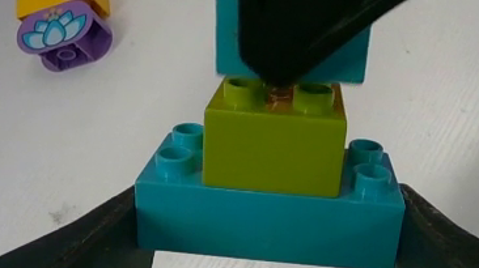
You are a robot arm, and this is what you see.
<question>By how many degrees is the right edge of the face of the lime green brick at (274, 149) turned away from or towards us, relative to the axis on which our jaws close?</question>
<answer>towards by 4 deg</answer>
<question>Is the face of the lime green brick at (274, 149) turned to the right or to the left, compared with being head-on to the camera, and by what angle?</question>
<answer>left by 5 deg</answer>
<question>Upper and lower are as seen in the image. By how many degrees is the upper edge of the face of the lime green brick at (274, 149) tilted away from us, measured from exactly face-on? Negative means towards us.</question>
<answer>-22</answer>
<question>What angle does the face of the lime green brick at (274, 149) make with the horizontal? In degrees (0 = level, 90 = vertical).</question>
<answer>41 deg</answer>
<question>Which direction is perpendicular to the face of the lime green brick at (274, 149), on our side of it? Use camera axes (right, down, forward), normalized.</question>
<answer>x=-0.15, y=0.34, z=-0.93</answer>
